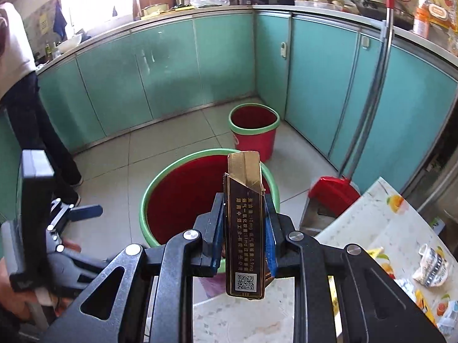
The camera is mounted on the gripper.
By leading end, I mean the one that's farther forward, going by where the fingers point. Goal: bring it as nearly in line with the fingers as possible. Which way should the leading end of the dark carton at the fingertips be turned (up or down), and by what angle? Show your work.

Ends: upper <243, 151>; lower <246, 300>
Axis, lower to upper (right, down, forward): [0.01, -0.93, 0.37]
Fingers: [0.06, -0.36, 0.93]
Result: Turn it down by 47°.

